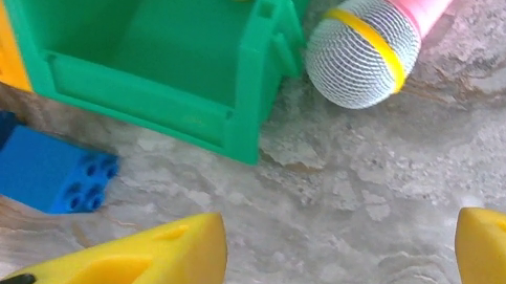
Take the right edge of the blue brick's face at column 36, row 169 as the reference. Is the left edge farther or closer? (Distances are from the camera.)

Farther.

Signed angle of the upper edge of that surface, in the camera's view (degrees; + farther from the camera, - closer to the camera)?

9

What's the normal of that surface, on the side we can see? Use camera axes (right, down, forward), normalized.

[-0.25, -0.15, -0.96]

